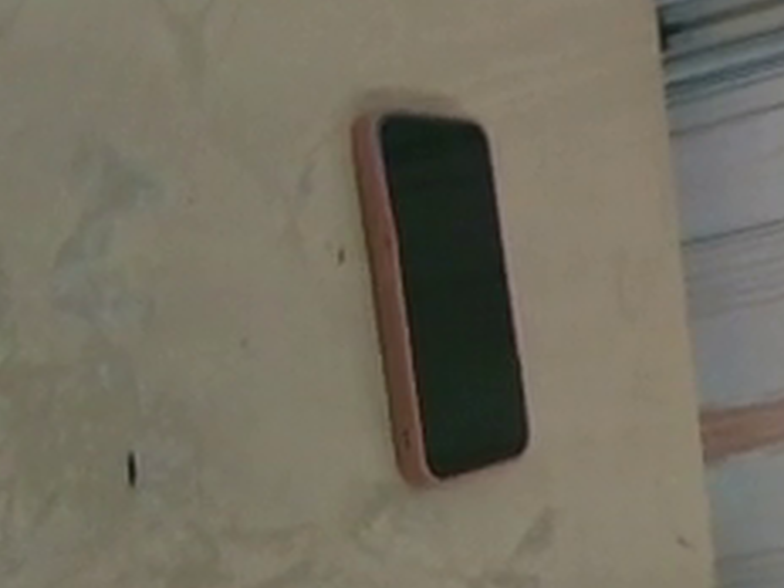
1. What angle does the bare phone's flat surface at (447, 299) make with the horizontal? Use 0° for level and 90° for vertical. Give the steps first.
Normal (right, down, forward): x=0.77, y=-0.16, z=-0.62
Up: x=0.78, y=-0.17, z=-0.60
Result: 1 degree
